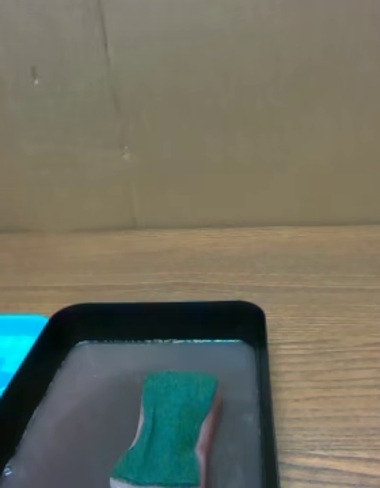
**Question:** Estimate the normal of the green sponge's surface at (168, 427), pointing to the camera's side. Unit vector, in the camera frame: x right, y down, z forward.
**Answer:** (-0.08, -0.89, -0.45)

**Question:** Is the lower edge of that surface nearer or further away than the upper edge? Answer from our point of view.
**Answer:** nearer

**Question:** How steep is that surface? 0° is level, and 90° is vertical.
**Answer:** 1 degree

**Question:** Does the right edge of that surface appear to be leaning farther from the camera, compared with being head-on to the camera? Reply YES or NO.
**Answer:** NO

